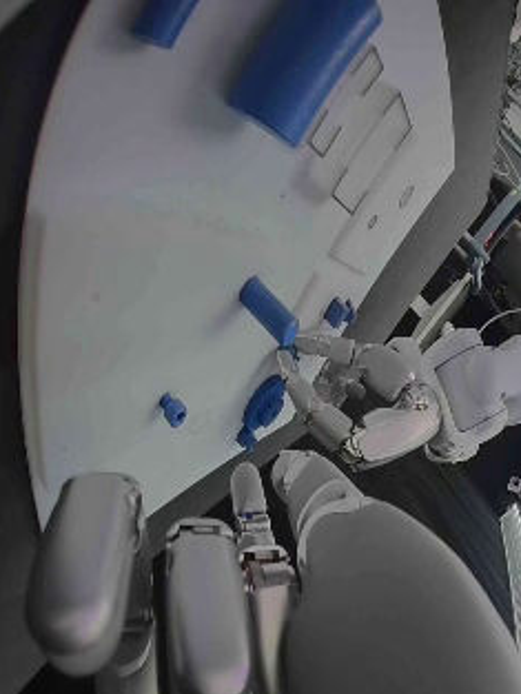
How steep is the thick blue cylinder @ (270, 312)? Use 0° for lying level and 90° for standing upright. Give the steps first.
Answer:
Ends: lower (294, 341); upper (246, 284)
Axis, upper to lower (right, down, forward): [0.65, 0.66, -0.39]
Up: [0.70, 0.58, -0.41]
Result: 85 degrees
